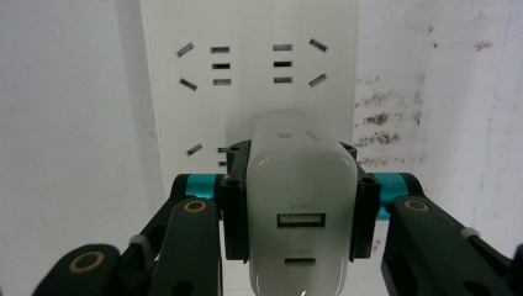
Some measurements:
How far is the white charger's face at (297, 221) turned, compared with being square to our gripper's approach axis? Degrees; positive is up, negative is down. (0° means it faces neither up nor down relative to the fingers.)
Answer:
1
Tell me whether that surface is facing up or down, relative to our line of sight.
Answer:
Down
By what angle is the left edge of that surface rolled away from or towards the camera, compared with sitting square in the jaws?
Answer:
0°
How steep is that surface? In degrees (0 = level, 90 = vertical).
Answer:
3°
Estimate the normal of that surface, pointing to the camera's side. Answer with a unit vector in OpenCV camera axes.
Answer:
(0.00, 0.29, -0.96)
